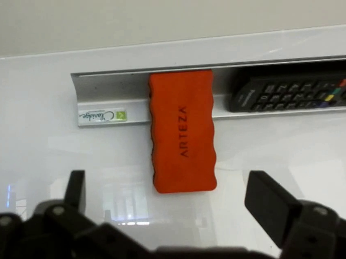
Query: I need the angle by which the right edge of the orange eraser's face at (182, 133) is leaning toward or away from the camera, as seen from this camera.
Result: 11° away
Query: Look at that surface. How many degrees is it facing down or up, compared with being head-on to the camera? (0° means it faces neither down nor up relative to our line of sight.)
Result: 8° up
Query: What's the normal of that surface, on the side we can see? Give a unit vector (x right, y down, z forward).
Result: [0.16, -0.14, -0.98]
